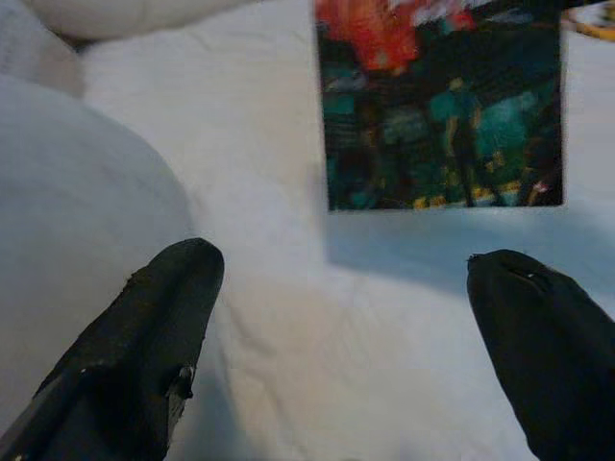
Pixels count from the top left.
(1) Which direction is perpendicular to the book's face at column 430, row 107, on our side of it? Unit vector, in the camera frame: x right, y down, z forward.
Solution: (-0.51, 0.21, -0.83)
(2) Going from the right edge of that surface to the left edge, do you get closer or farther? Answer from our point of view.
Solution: Farther.
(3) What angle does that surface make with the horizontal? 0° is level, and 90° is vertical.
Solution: 60 degrees.
